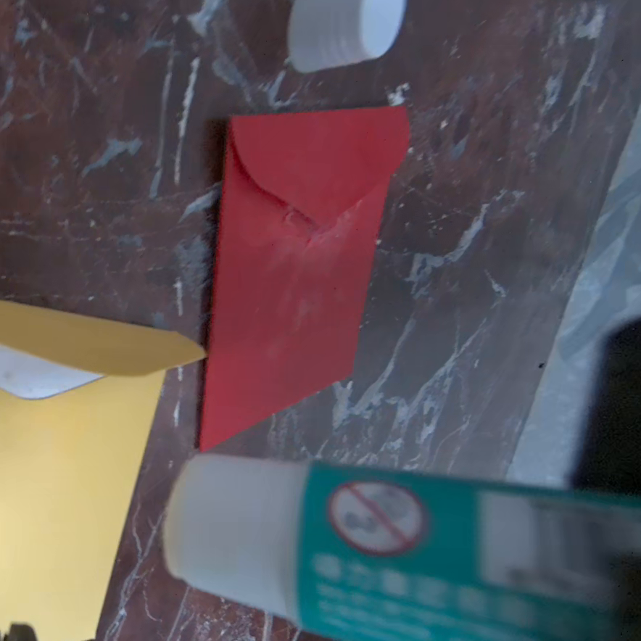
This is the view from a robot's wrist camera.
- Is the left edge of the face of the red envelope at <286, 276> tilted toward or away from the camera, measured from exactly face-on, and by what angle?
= toward by 60 deg
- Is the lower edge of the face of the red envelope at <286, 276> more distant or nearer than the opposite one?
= more distant
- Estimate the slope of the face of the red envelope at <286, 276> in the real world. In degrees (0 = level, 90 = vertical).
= 3 deg
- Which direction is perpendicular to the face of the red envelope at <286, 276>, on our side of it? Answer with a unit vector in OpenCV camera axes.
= x=0.87, y=0.26, z=-0.42
